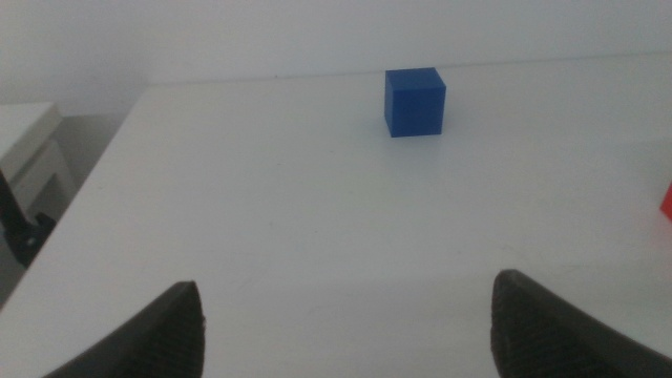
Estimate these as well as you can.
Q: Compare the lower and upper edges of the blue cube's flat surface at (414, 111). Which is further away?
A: Lower.
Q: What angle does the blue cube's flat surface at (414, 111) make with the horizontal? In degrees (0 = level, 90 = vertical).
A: 82 degrees.
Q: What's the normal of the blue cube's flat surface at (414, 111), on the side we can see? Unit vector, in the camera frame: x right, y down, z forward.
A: (0.06, 0.69, -0.72)
